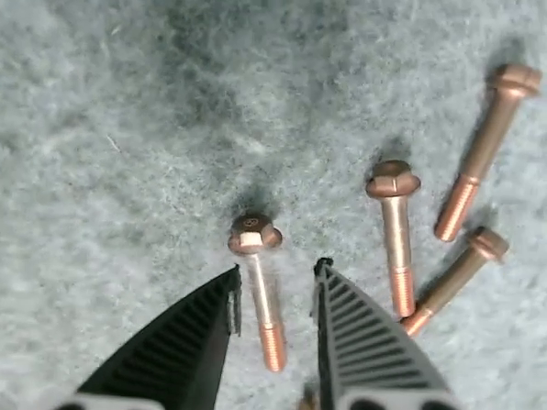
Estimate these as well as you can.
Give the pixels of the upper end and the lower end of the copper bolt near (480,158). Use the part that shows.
(522,65) and (442,240)
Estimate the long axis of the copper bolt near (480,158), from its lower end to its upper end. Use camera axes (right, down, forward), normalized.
(0.27, -0.92, -0.29)
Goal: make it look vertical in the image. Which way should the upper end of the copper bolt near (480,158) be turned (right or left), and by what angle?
turn it left by 25°
